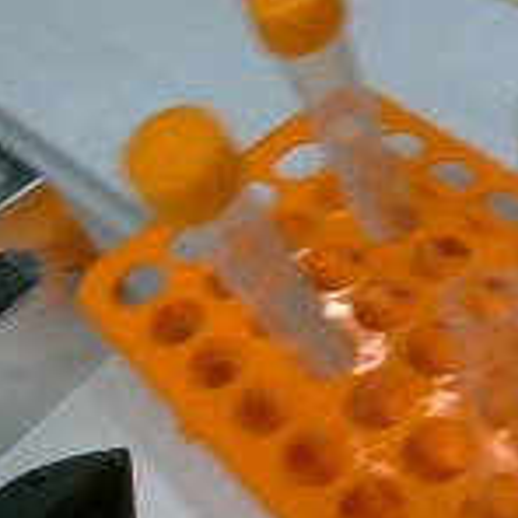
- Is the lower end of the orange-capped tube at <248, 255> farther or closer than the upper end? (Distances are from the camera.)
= Farther
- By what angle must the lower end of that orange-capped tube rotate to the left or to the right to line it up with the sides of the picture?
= Turn it to the left by 36°
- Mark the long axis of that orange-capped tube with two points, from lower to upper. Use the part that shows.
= <337, 377> and <149, 118>
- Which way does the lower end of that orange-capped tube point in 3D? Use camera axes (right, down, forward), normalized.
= (0.39, 0.55, 0.74)
